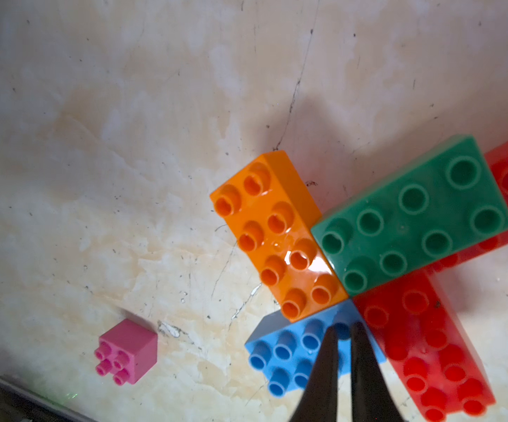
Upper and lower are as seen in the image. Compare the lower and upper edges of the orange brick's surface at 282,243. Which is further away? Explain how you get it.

Normal (right, down, forward): (-0.50, 0.27, -0.82)
Result: the lower edge

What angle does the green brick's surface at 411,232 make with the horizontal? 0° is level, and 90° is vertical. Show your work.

Normal (right, down, forward): (-0.53, 0.25, -0.81)
Up: (-0.52, 0.29, -0.80)
Result: 3°

